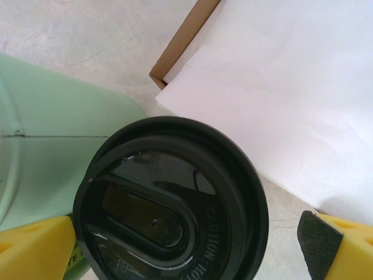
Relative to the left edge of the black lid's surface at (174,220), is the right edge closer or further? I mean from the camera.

closer

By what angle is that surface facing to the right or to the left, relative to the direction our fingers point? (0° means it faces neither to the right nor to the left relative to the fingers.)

18° to the left

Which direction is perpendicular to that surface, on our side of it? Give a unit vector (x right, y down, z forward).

[-0.28, 0.01, -0.96]

